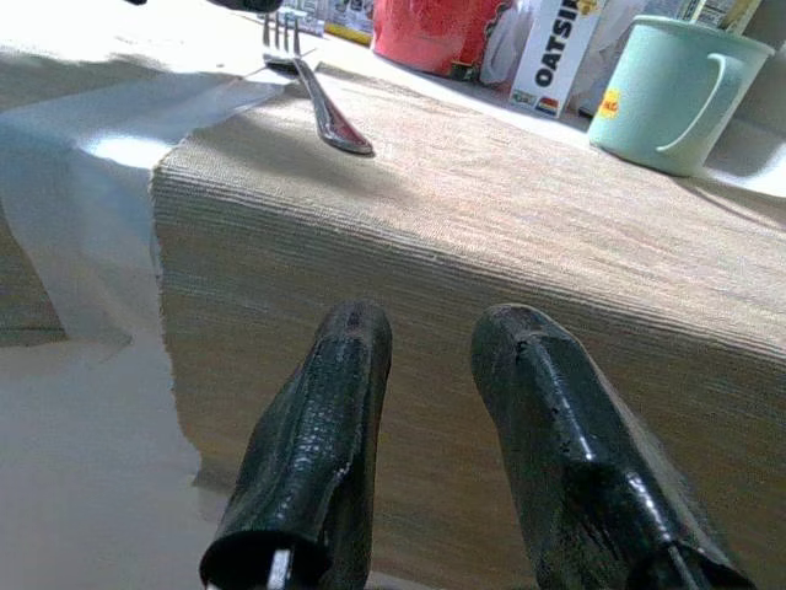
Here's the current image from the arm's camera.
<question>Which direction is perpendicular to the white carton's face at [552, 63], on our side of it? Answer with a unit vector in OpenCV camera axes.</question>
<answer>(-0.48, 0.50, -0.72)</answer>
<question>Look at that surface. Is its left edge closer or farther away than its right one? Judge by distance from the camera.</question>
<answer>farther away</answer>
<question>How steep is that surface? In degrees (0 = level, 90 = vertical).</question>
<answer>82 degrees</answer>
